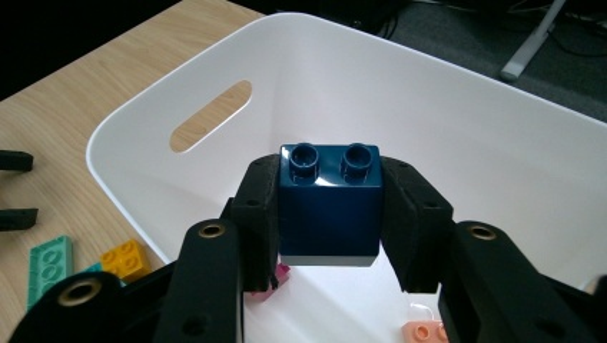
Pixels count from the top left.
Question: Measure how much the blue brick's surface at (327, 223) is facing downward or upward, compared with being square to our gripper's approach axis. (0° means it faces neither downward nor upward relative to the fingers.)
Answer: 1 degree downward

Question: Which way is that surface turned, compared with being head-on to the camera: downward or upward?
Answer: downward

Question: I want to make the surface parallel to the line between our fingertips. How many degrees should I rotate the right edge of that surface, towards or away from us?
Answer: turn it 4 degrees away from us

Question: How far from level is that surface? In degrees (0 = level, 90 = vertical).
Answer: 54 degrees

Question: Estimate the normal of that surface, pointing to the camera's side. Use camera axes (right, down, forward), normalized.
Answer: (-0.06, 0.32, -0.95)

